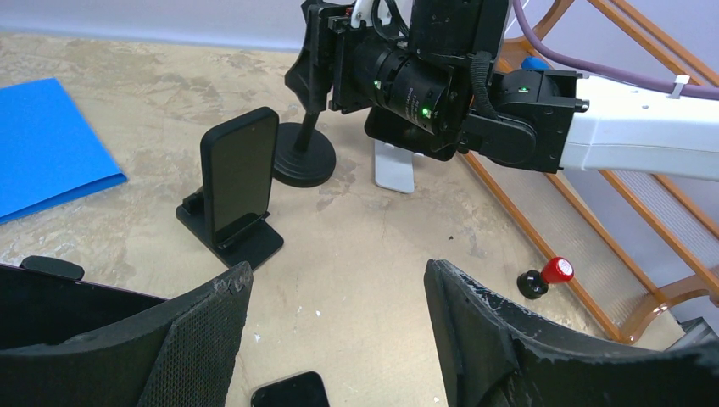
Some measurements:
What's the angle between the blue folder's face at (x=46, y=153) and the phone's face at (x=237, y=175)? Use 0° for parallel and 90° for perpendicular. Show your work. Normal (right, down, forward): [0.30, -0.50, -0.81]
Other normal: [0.76, 0.60, -0.24]
Result: 83°
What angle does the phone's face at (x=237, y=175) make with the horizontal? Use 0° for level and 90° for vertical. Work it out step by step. Normal (right, down, forward): [0.76, 0.60, -0.24]
Up: [0.35, -0.55, -0.76]
Result: 83°
